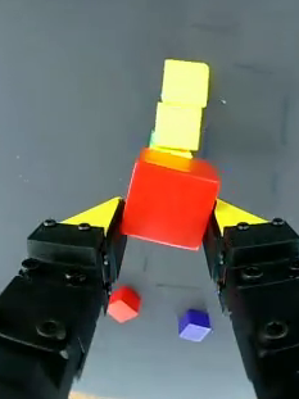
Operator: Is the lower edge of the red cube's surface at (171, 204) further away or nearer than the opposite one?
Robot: Further away
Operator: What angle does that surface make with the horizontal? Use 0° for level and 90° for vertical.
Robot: 2°
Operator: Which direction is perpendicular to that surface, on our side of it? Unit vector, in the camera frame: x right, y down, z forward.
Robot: x=-0.07, y=0.31, z=-0.95
